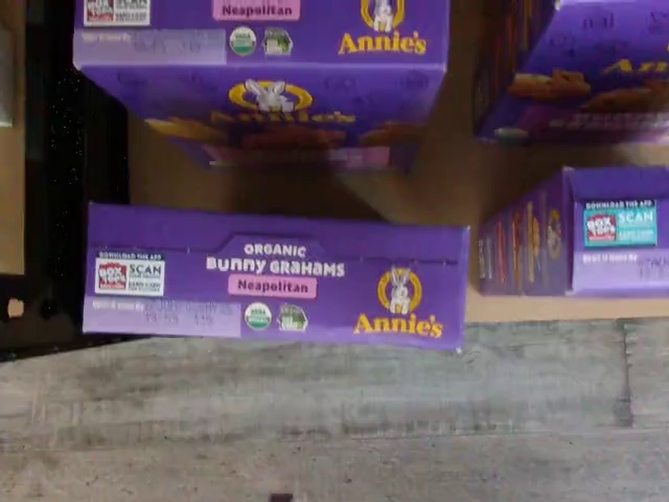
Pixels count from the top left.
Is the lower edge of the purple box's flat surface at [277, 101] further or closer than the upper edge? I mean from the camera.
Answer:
further
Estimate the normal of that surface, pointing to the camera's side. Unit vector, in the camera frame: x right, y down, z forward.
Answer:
(-0.01, 0.99, -0.11)
